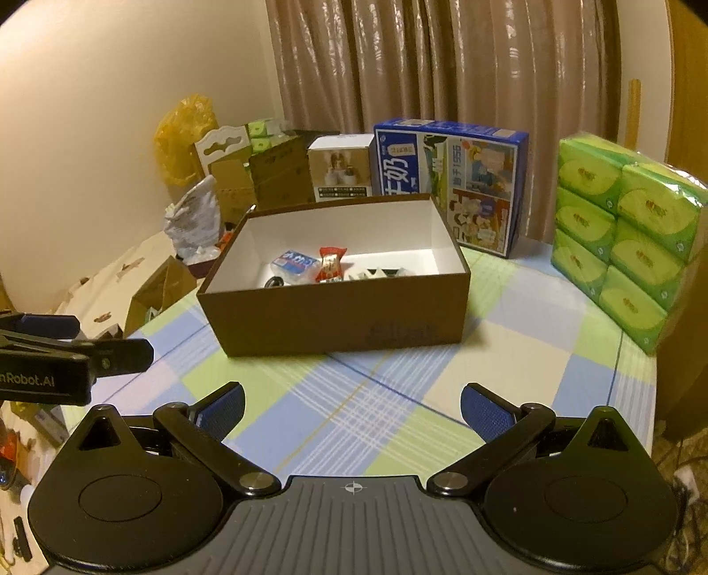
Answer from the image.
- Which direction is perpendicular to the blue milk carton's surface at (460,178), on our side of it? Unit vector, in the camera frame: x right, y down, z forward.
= (-0.60, 0.55, -0.58)
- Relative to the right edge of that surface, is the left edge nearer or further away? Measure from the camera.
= Further away
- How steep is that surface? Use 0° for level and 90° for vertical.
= 89°
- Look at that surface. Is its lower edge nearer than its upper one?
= No
